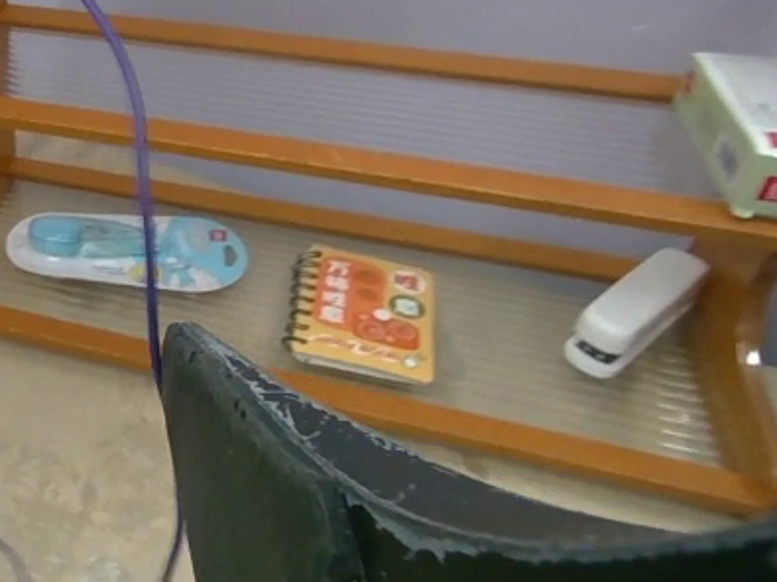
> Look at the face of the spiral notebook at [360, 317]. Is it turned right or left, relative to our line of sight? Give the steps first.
Normal (right, down, forward): [0.24, -0.74, -0.63]
Result: Right
